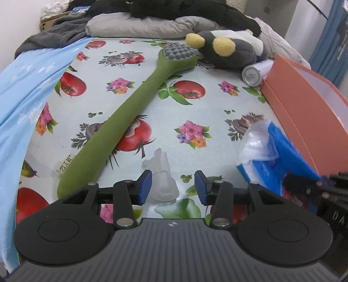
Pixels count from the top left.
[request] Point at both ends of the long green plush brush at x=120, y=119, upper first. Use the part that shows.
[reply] x=189, y=45 and x=63, y=201
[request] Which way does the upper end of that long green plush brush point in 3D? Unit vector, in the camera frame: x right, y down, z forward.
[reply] x=0.33, y=-0.72, z=0.61
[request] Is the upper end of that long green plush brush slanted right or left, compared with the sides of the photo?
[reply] Right
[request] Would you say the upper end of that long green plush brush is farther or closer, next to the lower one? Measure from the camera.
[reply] Farther
